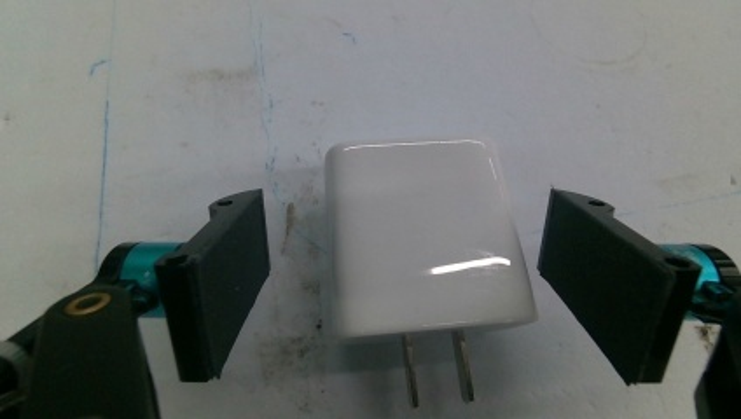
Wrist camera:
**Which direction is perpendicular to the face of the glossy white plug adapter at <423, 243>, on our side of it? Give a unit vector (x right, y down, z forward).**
x=0.06, y=-0.43, z=-0.90

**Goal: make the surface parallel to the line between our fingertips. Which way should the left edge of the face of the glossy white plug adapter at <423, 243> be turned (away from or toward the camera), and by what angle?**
turn it away from the camera by 3°

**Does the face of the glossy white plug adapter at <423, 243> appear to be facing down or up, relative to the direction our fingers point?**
up

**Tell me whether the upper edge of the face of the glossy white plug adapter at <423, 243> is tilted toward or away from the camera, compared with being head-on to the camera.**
away from the camera

